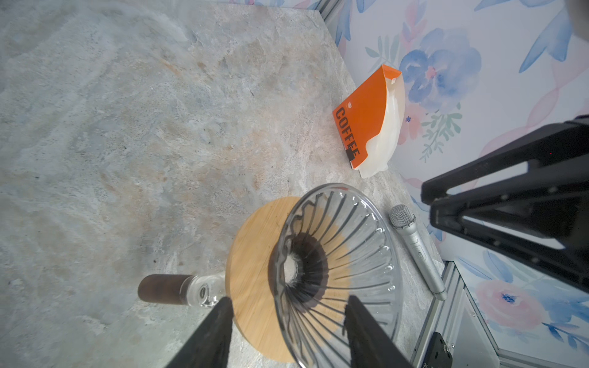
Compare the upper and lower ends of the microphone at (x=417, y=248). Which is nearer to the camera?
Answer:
upper
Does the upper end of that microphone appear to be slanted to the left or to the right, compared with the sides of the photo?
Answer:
left
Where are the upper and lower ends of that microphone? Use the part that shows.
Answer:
(x=395, y=205) and (x=444, y=300)
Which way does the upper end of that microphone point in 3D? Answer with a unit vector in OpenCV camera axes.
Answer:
x=-0.53, y=-0.83, z=-0.17
